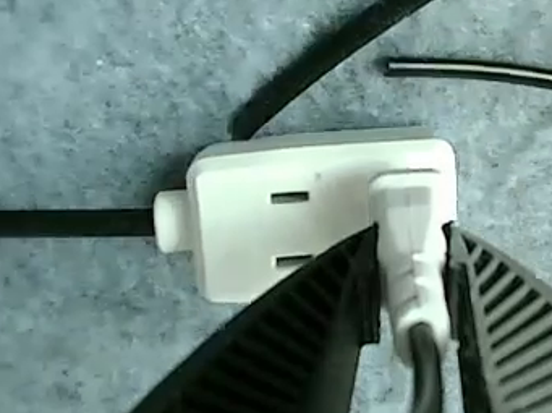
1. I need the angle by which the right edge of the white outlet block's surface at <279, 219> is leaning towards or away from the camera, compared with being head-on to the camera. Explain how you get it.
Normal (right, down, forward): x=-0.04, y=0.44, z=-0.90
Result: 3 deg towards the camera
